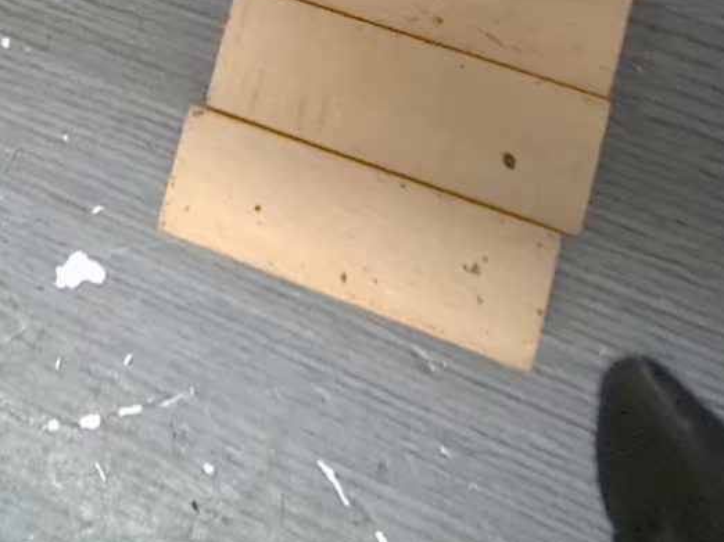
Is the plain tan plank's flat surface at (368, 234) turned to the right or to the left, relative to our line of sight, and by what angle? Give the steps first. Normal (right, down, forward): (-0.02, 0.22, -0.98)
Result: 1° to the left.
